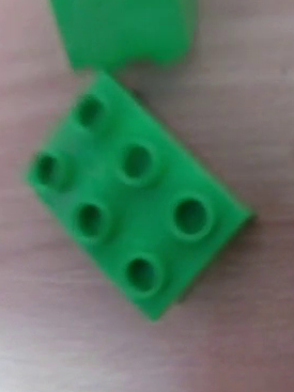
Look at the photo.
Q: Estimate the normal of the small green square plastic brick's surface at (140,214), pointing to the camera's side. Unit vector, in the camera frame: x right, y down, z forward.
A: x=-0.32, y=-0.03, z=-0.95
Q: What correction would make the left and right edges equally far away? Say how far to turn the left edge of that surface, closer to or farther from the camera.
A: turn it closer to the camera by 19 degrees
